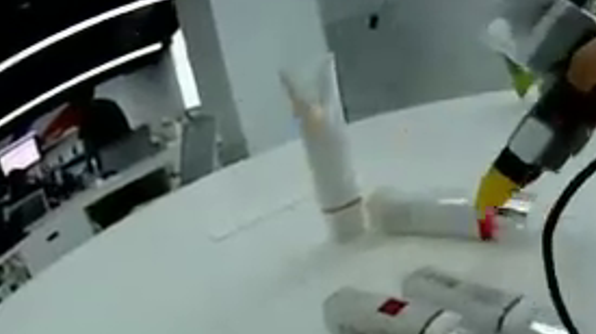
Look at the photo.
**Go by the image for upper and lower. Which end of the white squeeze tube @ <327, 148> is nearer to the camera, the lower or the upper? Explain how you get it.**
Ends: upper <307, 59>; lower <349, 239>
Axis, lower to upper (right, down, forward): [-0.26, -0.95, -0.17]
Result: Upper

